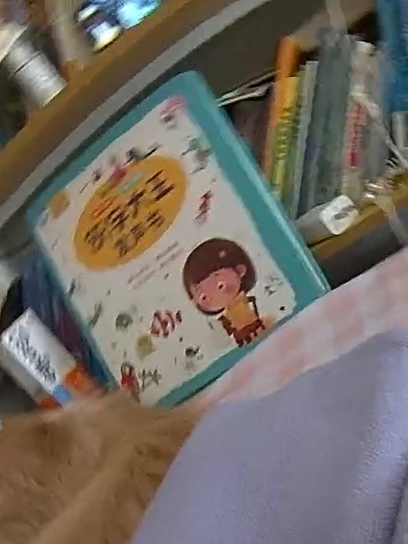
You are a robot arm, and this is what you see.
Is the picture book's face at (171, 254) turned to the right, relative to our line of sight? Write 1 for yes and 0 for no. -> 0
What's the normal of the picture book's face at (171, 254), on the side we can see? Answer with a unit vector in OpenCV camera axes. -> [-0.45, 0.03, -0.89]
